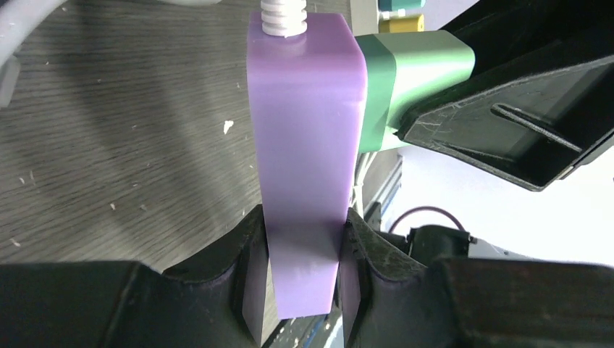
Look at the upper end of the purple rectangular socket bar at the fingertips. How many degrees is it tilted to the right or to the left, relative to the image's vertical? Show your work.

Ends: upper x=304, y=13; lower x=302, y=319
Result: 0 degrees

